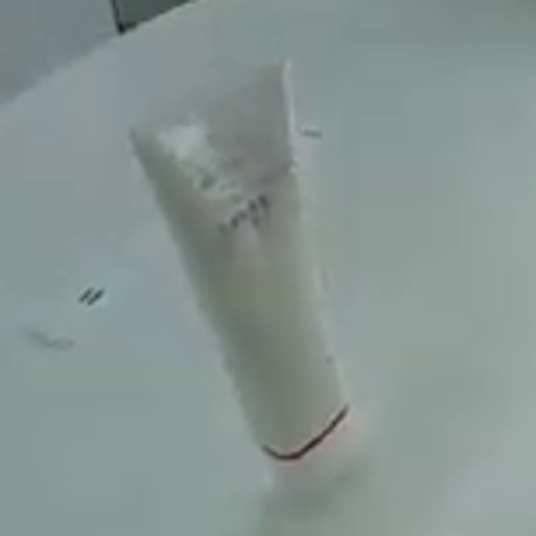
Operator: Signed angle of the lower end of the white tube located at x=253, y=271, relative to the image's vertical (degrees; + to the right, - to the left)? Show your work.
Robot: Ends: lower x=311, y=456; upper x=203, y=86
Result: 16
